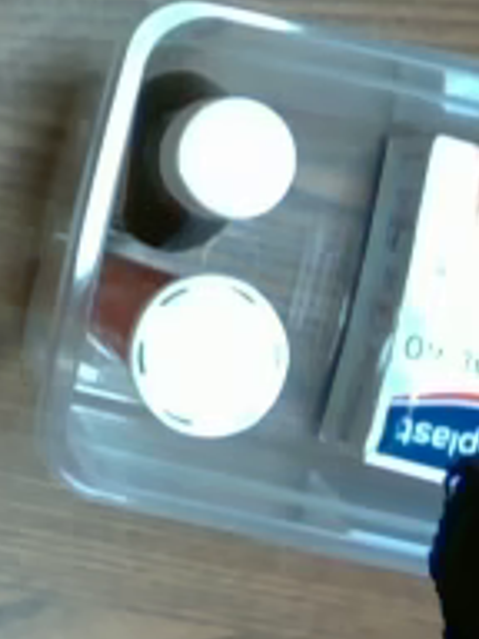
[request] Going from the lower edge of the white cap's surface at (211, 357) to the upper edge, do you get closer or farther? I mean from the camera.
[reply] Closer.
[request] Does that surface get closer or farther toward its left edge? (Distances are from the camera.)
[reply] Closer.
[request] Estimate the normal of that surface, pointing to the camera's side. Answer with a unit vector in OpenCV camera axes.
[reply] [0.30, 0.14, -0.94]
